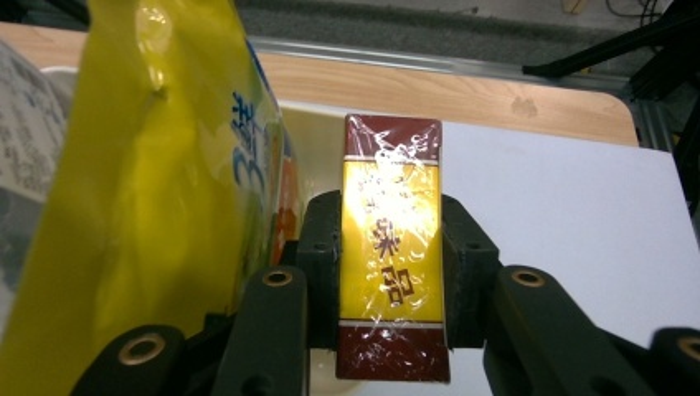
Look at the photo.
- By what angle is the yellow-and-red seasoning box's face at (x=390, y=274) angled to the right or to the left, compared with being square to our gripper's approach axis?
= to the left by 1°
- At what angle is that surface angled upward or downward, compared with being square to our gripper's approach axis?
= upward by 32°
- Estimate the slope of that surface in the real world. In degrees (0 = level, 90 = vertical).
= 10°
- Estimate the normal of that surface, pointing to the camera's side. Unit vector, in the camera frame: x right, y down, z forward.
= x=0.00, y=-0.24, z=-0.97
